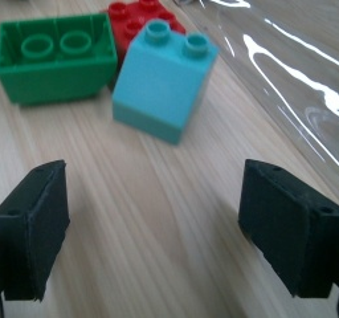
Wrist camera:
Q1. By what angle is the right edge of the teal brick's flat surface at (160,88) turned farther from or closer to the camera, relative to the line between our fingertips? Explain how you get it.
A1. Normal (right, down, forward): (-0.19, 0.25, -0.95)
Line between the fingertips: (0.99, 0.01, 0.14)
Result: Closer to the camera by 19°.

